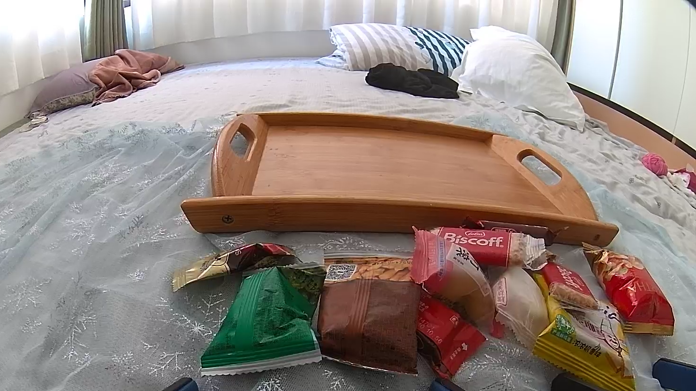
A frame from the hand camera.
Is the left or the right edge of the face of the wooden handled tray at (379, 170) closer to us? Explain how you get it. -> Normal (right, down, forward): x=0.09, y=-0.89, z=-0.44
Result: left
